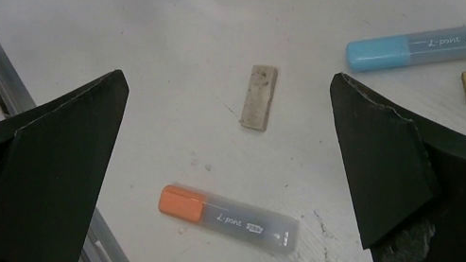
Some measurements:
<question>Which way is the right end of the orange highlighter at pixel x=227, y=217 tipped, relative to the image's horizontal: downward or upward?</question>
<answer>Down</answer>
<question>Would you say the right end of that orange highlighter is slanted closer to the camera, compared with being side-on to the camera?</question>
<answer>Yes</answer>
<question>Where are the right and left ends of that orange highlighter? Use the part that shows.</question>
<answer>x=296, y=239 and x=161, y=195</answer>
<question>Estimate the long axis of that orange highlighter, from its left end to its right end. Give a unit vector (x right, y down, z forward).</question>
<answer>[0.91, 0.21, -0.35]</answer>
